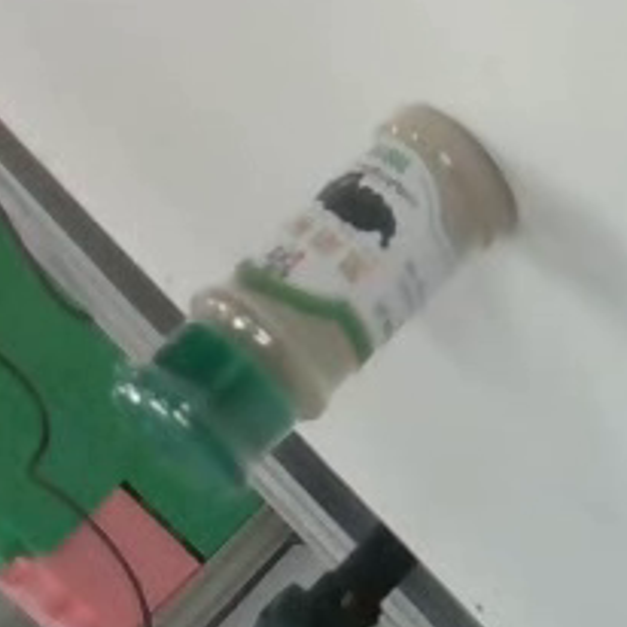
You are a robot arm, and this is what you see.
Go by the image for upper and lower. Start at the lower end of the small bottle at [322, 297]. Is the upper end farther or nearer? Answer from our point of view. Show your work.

Ends: upper [477, 141]; lower [166, 453]
Axis, lower to upper (right, down, forward): (0.65, -0.67, 0.35)
Result: Farther.

